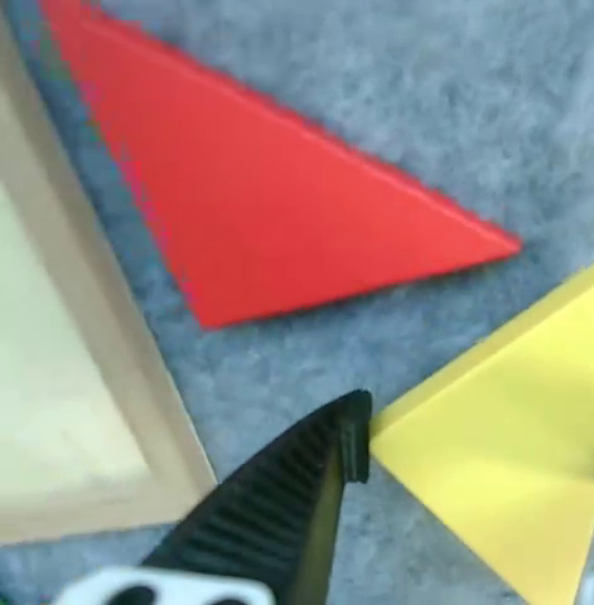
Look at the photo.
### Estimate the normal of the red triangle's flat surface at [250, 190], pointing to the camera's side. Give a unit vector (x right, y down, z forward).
(-0.23, 0.40, -0.89)

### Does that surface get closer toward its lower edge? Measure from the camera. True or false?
false

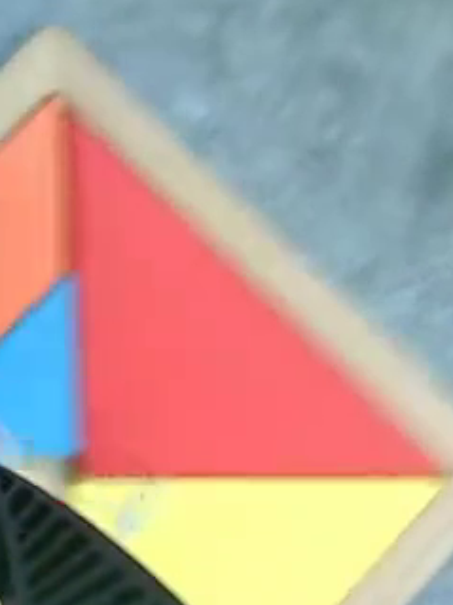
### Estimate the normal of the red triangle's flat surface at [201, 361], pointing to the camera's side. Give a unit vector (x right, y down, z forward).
(0.31, -0.12, -0.94)

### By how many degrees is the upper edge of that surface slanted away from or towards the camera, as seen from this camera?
3° away

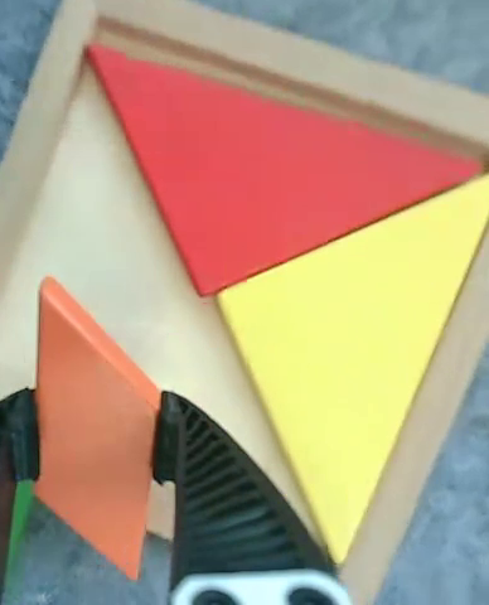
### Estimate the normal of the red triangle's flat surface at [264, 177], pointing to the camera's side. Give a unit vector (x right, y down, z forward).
(0.08, -0.05, -1.00)

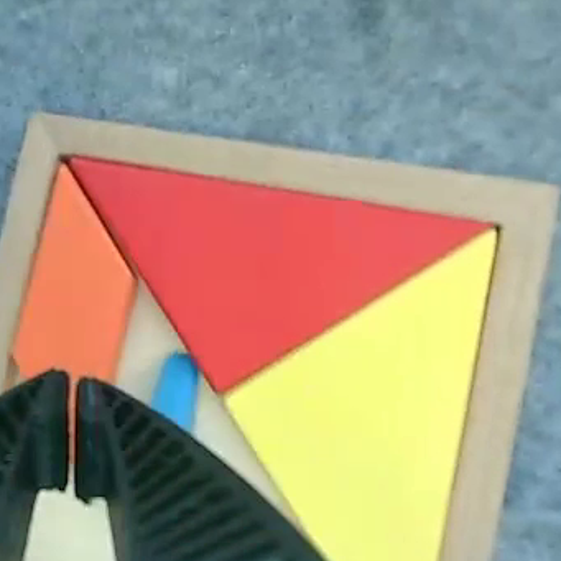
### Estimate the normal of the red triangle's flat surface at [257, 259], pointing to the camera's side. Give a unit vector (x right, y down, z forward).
(-0.05, -0.14, -0.99)

